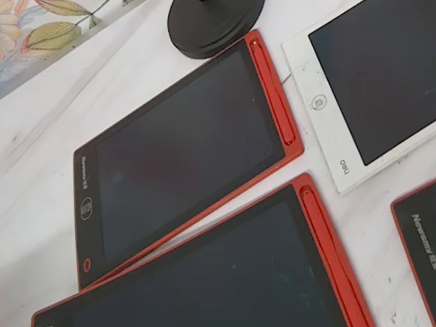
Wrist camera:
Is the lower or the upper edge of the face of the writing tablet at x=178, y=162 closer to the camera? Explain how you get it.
Normal (right, down, forward): x=-0.56, y=-0.40, z=-0.72
Result: The lower edge.
